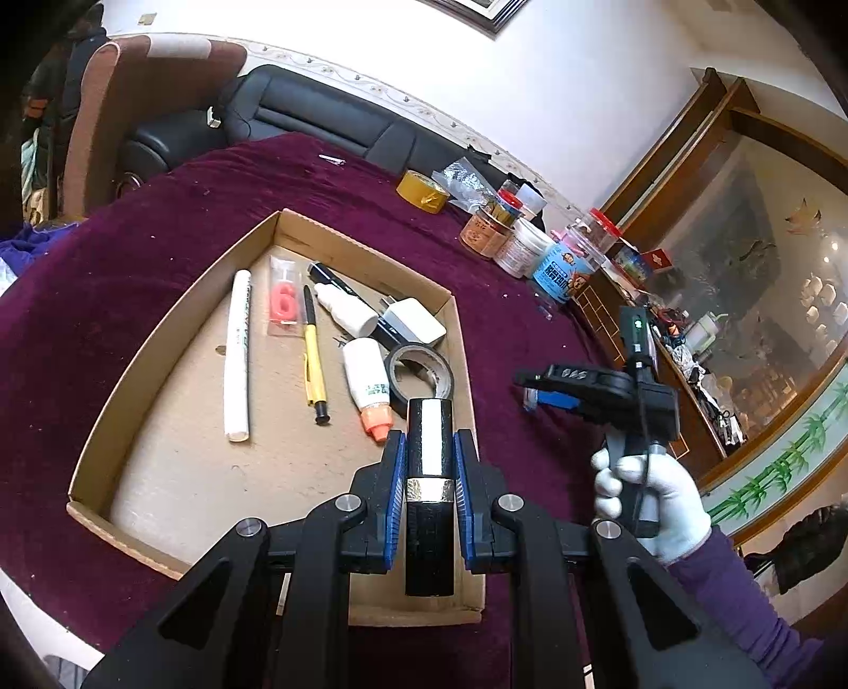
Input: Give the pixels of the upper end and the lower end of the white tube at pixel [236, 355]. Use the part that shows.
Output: [244, 269] and [236, 441]
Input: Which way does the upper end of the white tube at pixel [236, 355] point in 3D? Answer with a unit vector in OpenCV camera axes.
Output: [-0.30, -0.77, 0.56]
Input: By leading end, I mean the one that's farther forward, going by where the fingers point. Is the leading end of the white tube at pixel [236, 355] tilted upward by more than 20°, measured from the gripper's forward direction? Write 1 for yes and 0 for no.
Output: 1
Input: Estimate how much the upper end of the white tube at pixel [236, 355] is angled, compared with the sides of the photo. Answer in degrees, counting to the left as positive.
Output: -3
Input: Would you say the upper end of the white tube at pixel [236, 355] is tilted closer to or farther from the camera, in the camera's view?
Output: Farther from the camera.
